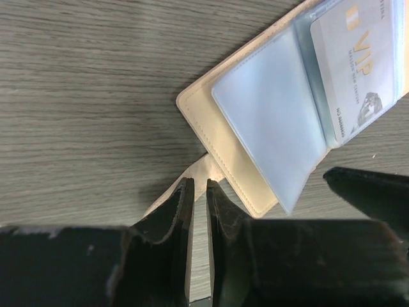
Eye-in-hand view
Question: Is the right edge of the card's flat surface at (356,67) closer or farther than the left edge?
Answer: Farther.

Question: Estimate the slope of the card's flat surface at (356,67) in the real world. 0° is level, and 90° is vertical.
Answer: 2 degrees.

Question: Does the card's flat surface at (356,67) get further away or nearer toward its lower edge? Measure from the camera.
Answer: Further away.

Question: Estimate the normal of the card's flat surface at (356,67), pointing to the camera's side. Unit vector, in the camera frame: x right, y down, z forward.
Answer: x=0.37, y=0.38, z=-0.84

